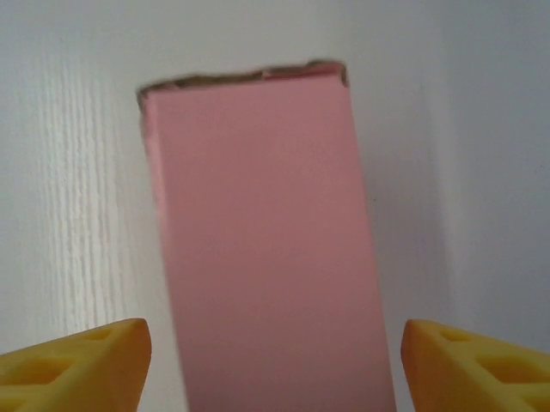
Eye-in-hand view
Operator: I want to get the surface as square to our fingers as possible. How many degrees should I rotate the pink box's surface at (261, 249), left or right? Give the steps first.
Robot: Normal (right, down, forward): x=0.05, y=-0.01, z=-1.00
Fingers: x=0.01, y=-0.44, z=0.90
Result: turn it left by 4°
